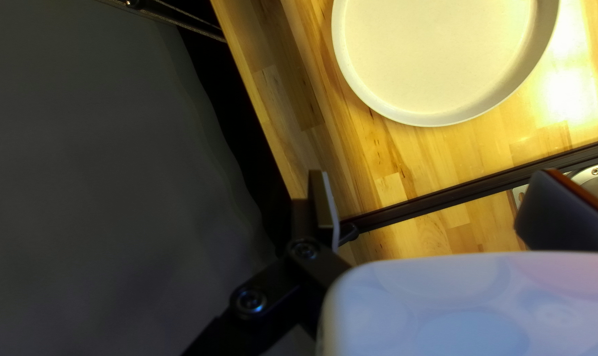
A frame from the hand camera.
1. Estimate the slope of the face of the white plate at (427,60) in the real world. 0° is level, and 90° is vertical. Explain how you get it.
Normal (right, down, forward): (-0.09, 0.25, -0.97)
Up: (-0.09, 0.28, -0.96)
Result: 2 deg.
